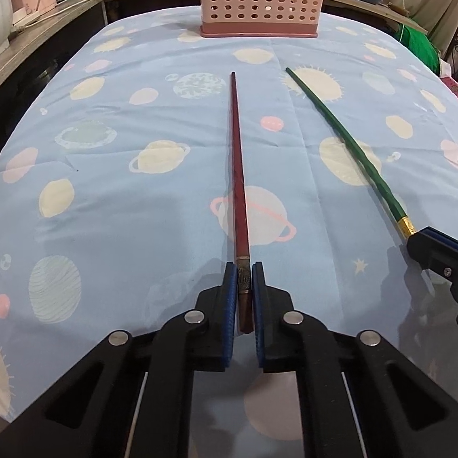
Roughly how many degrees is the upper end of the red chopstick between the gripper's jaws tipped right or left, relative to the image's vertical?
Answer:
Left by 3 degrees
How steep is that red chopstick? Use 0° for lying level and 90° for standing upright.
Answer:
2 degrees
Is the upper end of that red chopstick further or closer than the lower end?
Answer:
Further
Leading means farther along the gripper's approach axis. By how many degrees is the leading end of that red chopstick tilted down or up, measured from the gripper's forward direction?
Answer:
Up by 41 degrees
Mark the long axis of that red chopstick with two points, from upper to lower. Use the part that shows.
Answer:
<233, 72> and <247, 333>
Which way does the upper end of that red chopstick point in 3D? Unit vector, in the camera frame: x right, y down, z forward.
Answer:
[-0.02, -0.89, 0.46]
